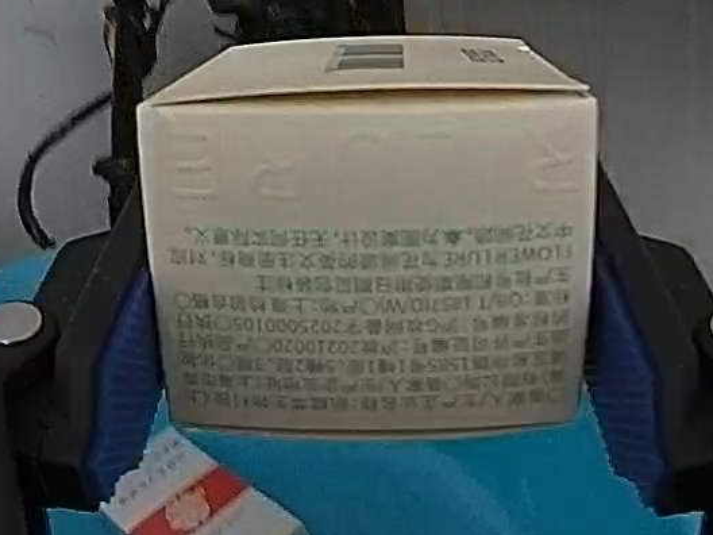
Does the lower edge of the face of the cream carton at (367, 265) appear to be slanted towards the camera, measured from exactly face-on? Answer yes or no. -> No.
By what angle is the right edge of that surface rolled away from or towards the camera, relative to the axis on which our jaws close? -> Towards the camera by 3°.
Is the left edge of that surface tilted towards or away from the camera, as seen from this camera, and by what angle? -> Away from the camera by 3°.
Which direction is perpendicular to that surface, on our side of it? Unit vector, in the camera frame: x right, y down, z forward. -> x=-0.06, y=0.32, z=-0.94
